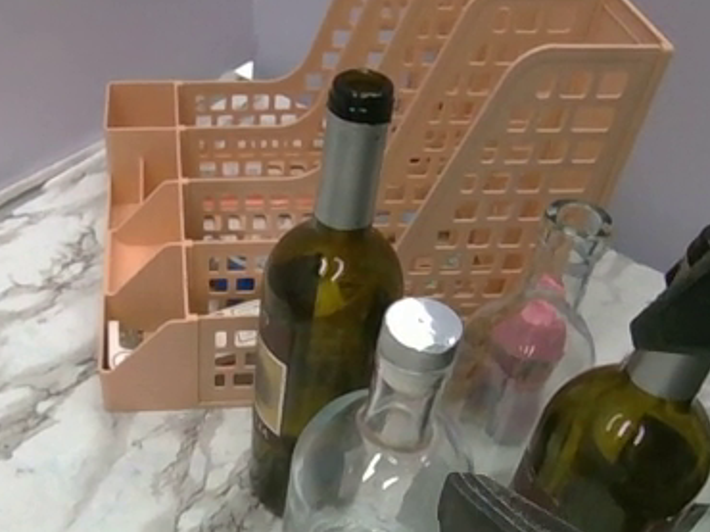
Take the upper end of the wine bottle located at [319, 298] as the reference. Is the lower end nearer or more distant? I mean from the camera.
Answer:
More distant
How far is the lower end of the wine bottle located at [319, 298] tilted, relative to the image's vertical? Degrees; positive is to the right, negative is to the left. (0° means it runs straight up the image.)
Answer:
-16
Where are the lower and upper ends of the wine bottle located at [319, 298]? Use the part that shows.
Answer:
[259, 509] and [382, 73]
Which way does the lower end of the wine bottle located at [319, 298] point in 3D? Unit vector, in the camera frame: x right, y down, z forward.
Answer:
x=-0.25, y=0.82, z=0.51
